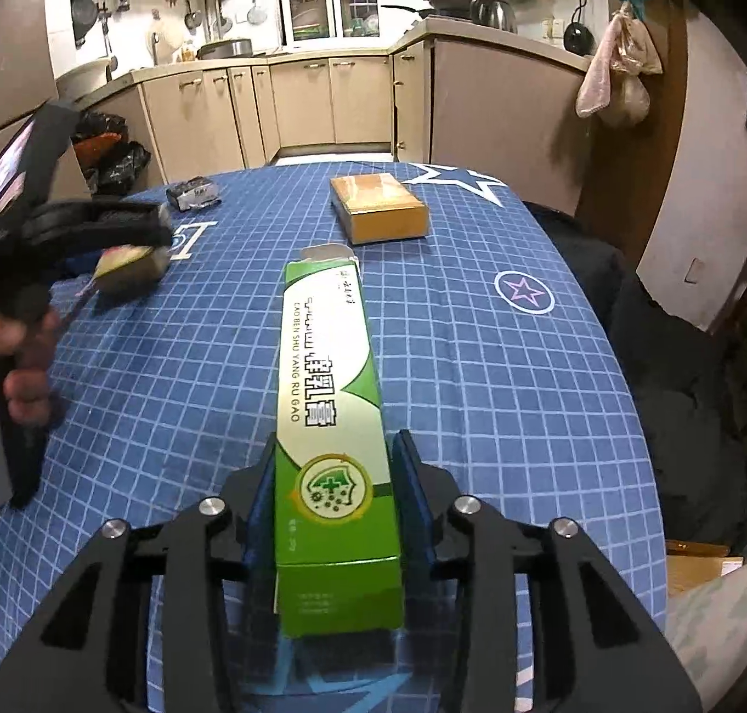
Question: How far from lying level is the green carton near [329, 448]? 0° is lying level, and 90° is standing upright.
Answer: 2 deg

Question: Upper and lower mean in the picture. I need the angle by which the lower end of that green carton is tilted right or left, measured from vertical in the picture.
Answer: Right by 4 deg

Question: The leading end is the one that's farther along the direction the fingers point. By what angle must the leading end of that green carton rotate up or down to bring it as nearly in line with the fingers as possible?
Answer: Turn it down by 37 deg

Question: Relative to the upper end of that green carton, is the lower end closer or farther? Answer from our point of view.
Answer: Closer

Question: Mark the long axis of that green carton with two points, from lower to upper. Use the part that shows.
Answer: [345, 635] and [317, 258]

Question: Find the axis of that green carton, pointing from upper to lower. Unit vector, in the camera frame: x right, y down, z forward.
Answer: [0.14, 0.78, -0.61]

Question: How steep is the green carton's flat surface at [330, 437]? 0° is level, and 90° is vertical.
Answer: 2 deg

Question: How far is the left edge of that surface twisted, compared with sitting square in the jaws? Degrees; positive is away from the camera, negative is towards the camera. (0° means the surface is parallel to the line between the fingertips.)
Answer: 5

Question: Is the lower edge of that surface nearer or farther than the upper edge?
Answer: Nearer

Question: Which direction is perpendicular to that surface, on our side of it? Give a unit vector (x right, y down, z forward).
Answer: [-0.01, -0.62, -0.78]

